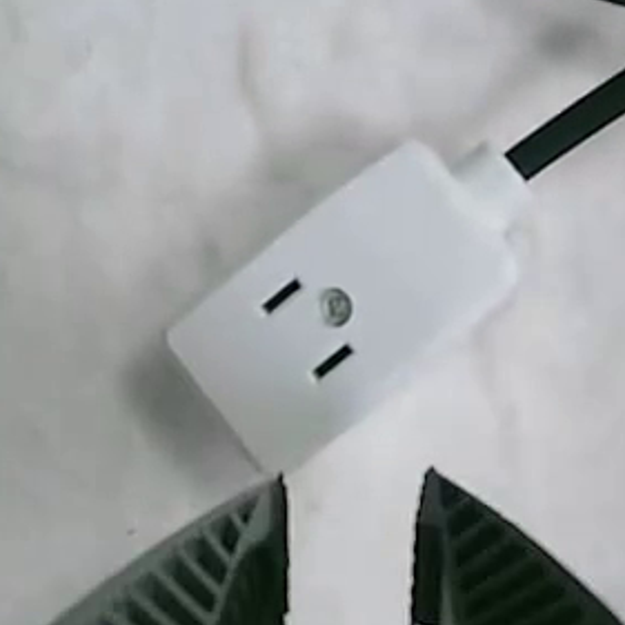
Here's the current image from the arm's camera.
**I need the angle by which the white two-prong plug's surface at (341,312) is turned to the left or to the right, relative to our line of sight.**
Left by 7°.

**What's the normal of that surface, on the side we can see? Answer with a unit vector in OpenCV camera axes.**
(-0.14, 0.05, -0.99)

